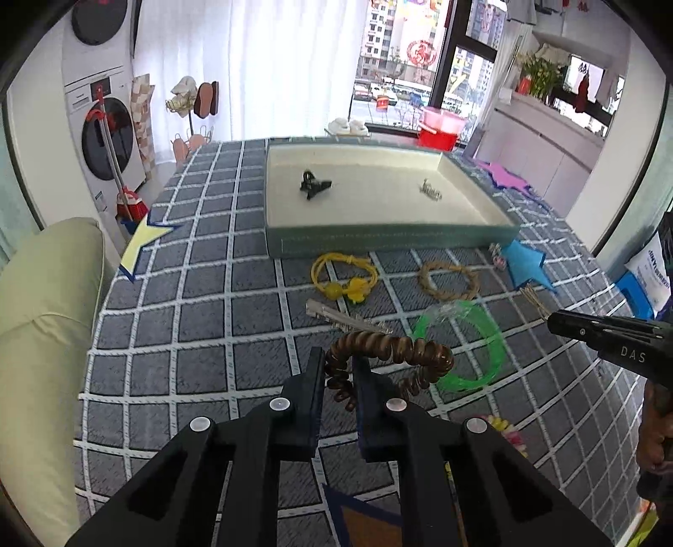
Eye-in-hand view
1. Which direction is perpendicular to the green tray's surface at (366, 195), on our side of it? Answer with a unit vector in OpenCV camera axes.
x=0.11, y=-0.66, z=-0.74
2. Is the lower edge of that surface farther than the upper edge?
no
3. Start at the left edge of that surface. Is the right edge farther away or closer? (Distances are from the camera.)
farther away
